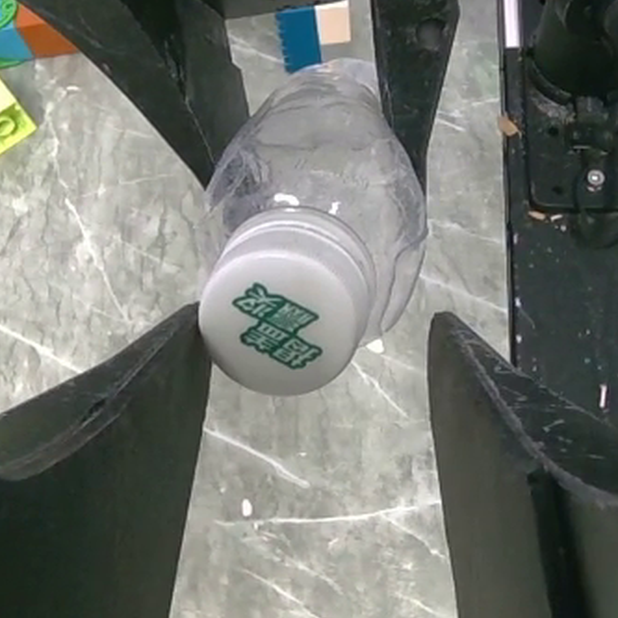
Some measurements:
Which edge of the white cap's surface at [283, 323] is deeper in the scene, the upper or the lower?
The lower edge.
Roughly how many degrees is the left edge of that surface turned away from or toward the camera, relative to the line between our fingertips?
Away from the camera by 4°.
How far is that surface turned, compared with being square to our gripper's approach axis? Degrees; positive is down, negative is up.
-28
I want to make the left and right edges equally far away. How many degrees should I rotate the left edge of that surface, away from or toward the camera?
Turn it toward the camera by 11°.
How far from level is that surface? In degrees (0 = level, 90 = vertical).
47°.
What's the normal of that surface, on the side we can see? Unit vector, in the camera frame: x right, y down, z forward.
[-0.13, 0.47, -0.87]
